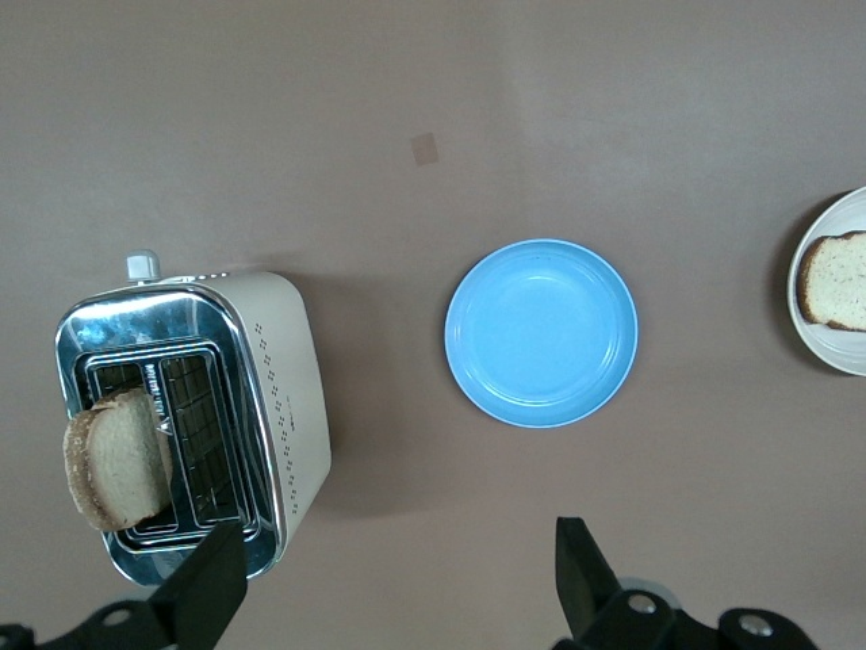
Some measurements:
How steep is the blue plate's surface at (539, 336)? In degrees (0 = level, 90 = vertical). 0 degrees
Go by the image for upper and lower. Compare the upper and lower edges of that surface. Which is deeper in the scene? Lower
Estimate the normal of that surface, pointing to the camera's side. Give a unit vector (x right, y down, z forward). (-0.04, 0.16, -0.99)
